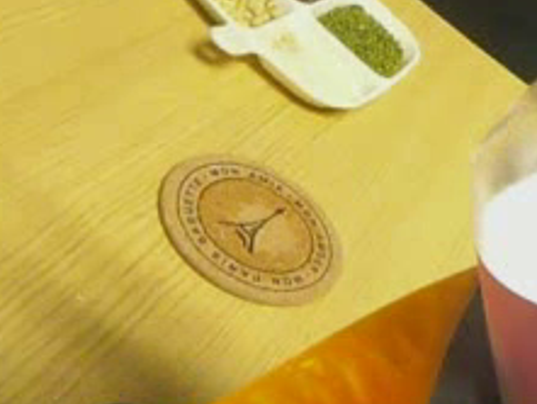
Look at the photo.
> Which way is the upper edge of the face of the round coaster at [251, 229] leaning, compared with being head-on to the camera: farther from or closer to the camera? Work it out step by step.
Normal (right, down, forward): x=0.39, y=-0.59, z=-0.71
Result: farther
